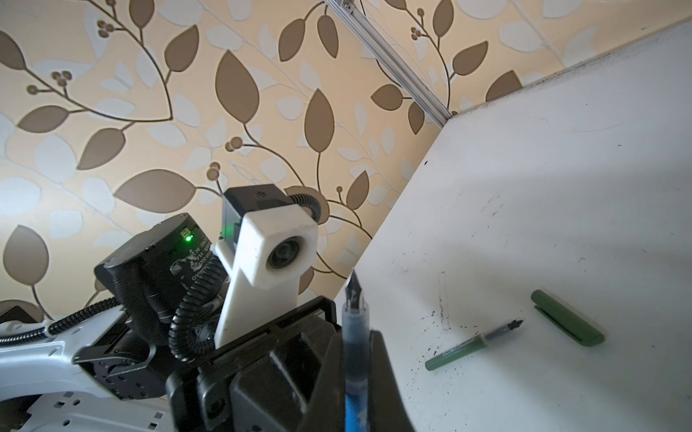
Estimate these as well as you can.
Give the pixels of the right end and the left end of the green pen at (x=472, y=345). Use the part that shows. (x=522, y=320) and (x=425, y=368)
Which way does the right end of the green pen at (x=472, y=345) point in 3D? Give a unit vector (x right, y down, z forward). x=0.62, y=-0.62, z=-0.49
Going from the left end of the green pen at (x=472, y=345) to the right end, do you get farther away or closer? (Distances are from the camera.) Closer
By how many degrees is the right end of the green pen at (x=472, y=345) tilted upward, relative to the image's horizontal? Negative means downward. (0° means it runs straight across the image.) 26
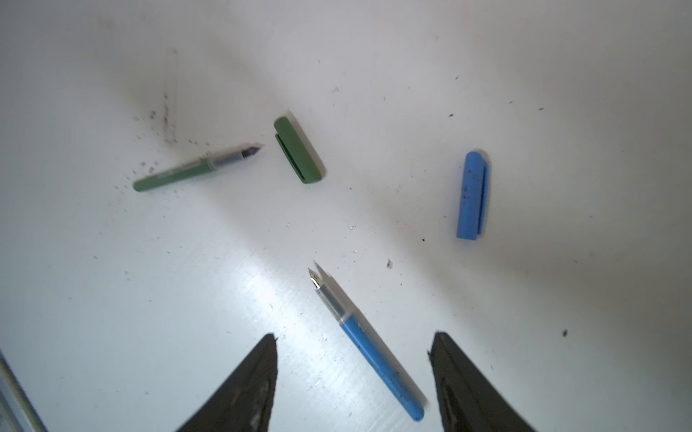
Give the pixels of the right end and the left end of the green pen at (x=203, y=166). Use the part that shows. (x=259, y=147) and (x=133, y=188)
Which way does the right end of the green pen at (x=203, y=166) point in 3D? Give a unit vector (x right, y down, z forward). x=0.96, y=-0.24, z=-0.17
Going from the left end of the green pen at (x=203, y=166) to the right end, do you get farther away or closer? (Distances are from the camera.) Closer
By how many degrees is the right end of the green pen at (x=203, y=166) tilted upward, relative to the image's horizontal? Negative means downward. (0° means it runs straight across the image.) 18
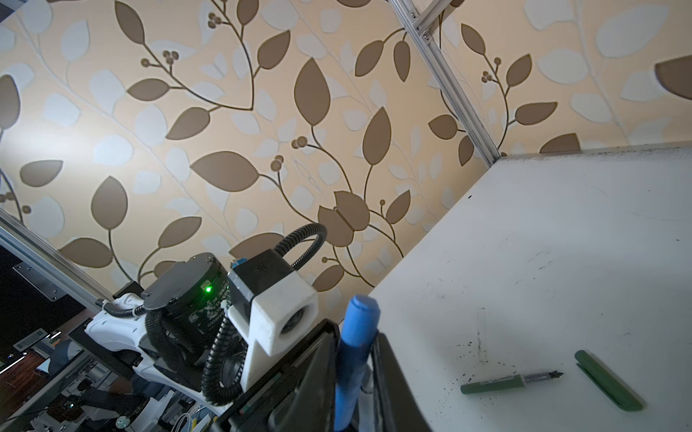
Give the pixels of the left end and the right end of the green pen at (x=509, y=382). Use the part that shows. (x=461, y=390) and (x=564, y=373)
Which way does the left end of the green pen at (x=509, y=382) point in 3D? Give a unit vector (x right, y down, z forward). x=-0.71, y=0.47, z=0.52
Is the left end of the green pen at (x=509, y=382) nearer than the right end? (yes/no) No
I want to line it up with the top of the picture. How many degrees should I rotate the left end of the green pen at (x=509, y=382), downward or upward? Turn it 9° upward
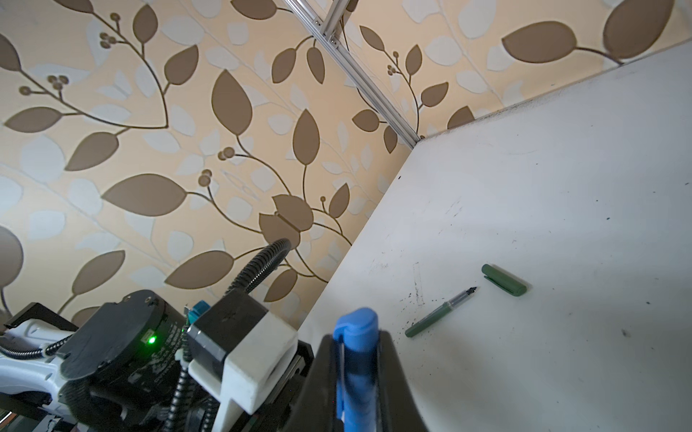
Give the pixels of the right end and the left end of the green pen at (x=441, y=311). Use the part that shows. (x=476, y=286) and (x=406, y=336)
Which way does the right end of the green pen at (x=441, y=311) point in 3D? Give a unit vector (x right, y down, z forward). x=0.68, y=-0.65, z=-0.34
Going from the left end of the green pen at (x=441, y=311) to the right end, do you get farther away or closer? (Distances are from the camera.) Closer
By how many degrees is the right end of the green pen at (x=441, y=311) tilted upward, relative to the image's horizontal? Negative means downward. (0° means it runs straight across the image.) 36
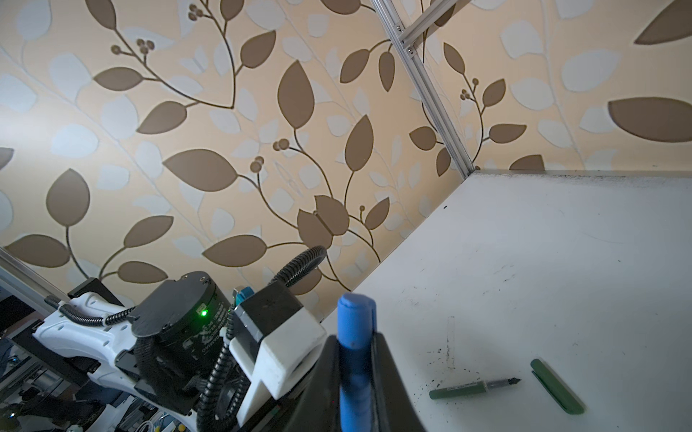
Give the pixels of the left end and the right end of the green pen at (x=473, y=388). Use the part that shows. (x=429, y=395) and (x=520, y=380)
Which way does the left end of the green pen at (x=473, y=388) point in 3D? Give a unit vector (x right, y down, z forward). x=-0.78, y=0.43, z=0.45
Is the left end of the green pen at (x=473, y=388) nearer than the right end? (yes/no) No
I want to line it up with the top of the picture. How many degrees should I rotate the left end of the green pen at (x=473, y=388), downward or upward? Turn it 10° upward
